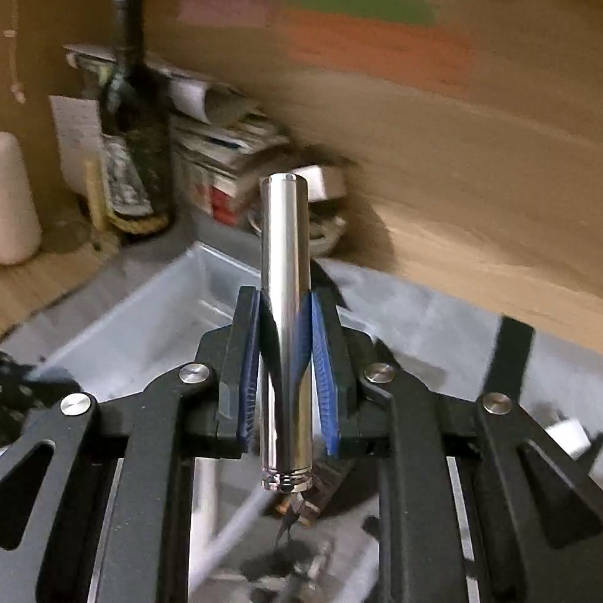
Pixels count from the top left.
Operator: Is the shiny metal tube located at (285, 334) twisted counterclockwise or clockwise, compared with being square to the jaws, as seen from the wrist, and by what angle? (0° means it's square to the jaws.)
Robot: 1° CCW
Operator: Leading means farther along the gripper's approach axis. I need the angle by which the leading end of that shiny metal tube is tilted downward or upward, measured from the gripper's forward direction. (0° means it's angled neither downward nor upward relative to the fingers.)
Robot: 54° up
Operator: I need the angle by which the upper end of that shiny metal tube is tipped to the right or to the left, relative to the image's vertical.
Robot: 1° left
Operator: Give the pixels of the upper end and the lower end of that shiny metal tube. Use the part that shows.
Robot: (283, 173) and (287, 492)
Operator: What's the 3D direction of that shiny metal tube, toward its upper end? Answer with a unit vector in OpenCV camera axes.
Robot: x=-0.02, y=-0.99, z=0.13
